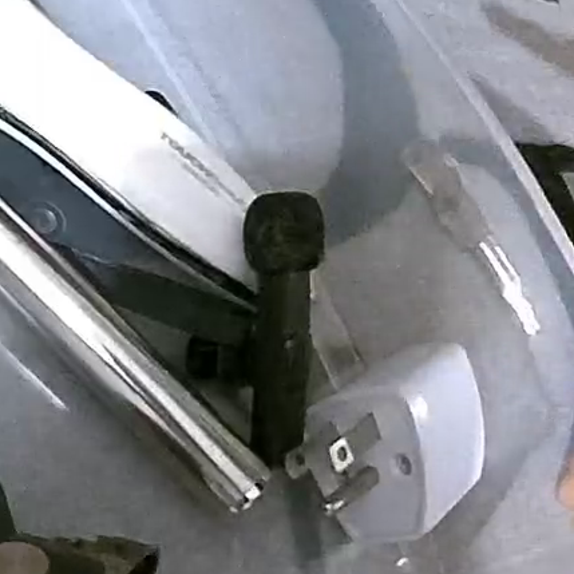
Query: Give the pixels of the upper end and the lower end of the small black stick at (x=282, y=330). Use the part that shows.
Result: (x=282, y=191) and (x=275, y=467)
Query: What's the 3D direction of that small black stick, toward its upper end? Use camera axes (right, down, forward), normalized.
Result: x=-0.01, y=-1.00, z=-0.03
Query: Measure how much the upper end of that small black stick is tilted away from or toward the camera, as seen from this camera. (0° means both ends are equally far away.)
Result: toward the camera by 5°
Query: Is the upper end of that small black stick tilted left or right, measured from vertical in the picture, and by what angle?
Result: right by 1°
